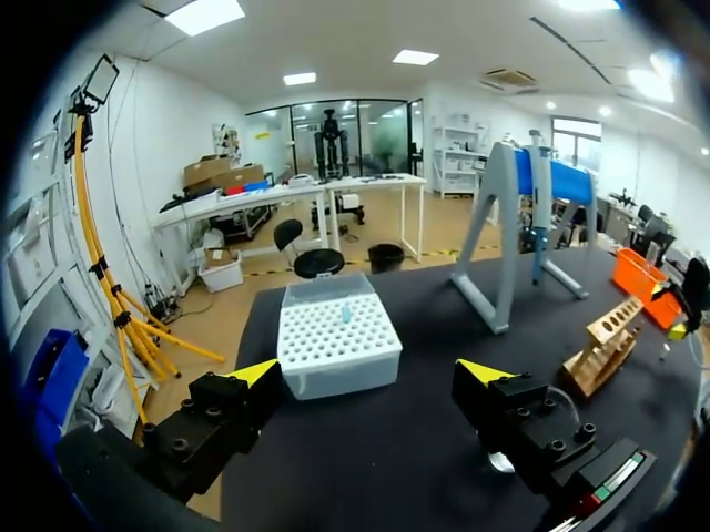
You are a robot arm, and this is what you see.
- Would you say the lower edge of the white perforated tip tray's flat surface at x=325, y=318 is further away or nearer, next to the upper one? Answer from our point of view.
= nearer
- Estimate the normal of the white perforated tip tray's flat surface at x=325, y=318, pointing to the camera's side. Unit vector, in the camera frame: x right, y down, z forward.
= x=-0.04, y=-0.88, z=-0.48
